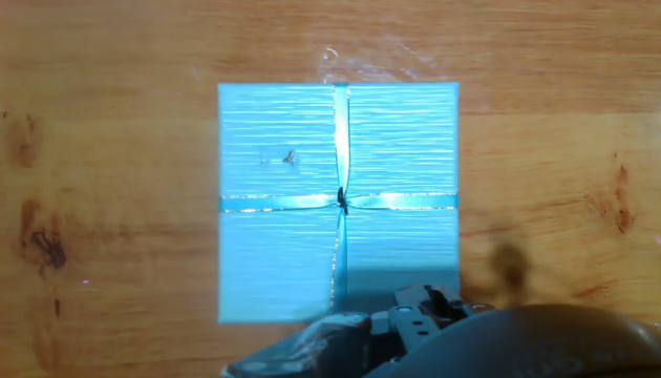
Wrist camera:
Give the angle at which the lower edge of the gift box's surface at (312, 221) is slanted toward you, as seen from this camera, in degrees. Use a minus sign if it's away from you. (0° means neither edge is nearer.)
-3
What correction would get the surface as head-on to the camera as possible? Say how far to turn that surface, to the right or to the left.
Turn it right by 4 deg.
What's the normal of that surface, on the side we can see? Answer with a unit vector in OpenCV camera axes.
[-0.04, -0.01, -1.00]
